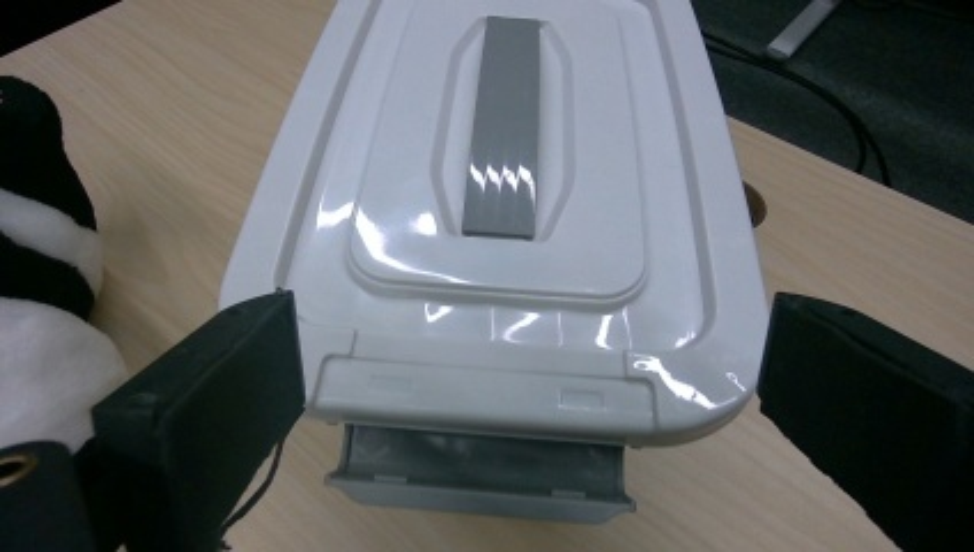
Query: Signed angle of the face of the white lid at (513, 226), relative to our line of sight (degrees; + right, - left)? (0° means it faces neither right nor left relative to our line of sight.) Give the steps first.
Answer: Normal (right, down, forward): x=0.00, y=-0.50, z=-0.87
Result: 3
